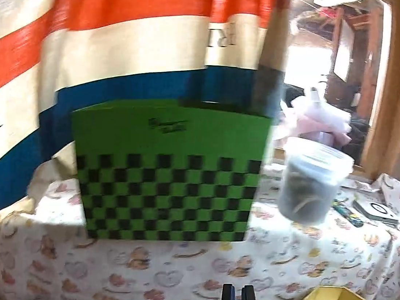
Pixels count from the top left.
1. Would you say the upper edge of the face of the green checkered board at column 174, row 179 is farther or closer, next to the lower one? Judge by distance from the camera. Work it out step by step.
Normal (right, down, forward): x=0.06, y=0.28, z=-0.96
Result: closer
